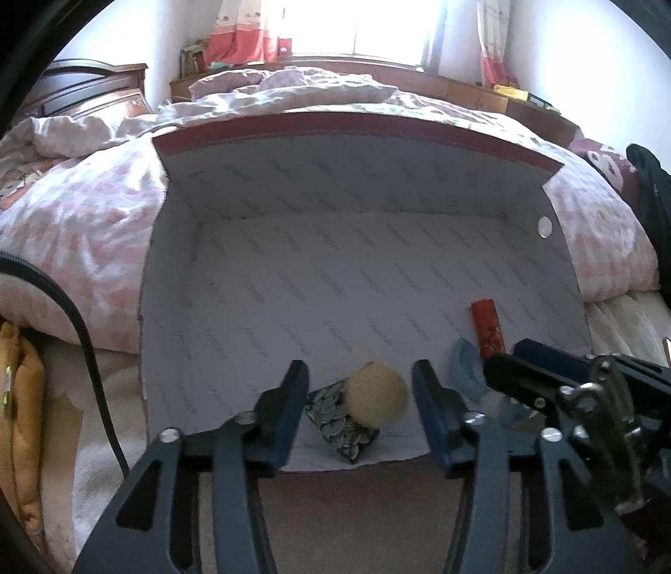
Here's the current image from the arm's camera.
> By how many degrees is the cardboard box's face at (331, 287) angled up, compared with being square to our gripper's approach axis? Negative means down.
34
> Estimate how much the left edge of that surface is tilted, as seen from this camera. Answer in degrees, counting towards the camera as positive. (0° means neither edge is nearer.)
3
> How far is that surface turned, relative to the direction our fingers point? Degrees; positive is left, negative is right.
-9
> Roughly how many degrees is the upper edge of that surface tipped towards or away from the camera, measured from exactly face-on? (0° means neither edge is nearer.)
Away by 21°.
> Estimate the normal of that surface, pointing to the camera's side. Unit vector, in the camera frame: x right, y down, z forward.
[0.07, -0.36, -0.93]
